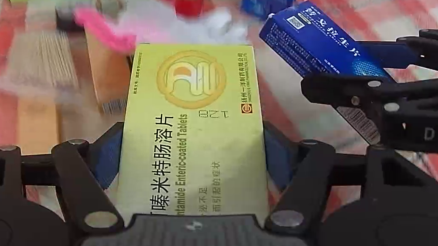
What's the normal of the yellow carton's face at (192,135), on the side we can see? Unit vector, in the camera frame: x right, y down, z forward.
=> [0.10, -0.41, -0.91]
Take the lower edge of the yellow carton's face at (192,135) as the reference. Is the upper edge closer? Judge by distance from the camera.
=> no
